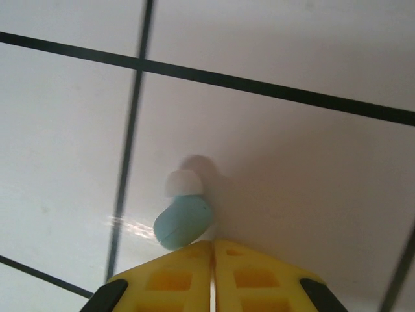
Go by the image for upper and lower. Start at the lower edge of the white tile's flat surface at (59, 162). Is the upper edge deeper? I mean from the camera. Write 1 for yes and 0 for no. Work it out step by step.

Normal (right, down, forward): (-0.24, 0.15, -0.96)
Result: 0

